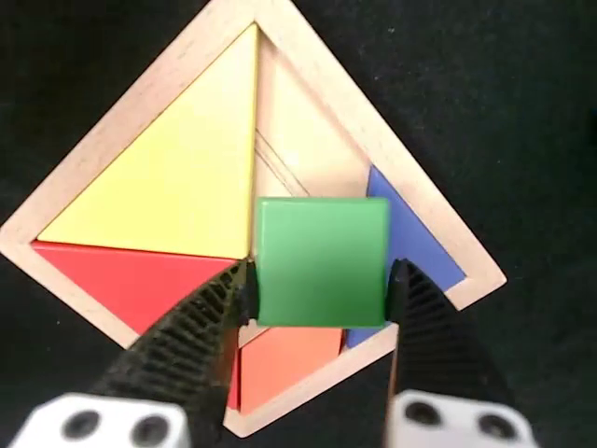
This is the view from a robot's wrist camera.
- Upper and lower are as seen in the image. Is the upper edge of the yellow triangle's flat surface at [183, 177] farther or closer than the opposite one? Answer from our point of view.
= closer
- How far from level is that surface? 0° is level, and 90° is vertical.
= 1°
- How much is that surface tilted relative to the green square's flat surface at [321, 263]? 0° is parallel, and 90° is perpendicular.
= 14°
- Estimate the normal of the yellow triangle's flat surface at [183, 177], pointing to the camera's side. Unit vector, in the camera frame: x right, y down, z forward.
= x=-0.01, y=0.42, z=-0.91
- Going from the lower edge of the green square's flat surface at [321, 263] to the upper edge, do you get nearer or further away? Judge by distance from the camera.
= nearer
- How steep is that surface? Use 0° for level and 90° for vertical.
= 14°
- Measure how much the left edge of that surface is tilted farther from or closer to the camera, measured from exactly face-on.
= 1° farther
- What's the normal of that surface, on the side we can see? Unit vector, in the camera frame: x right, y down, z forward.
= x=-0.07, y=0.20, z=-0.98
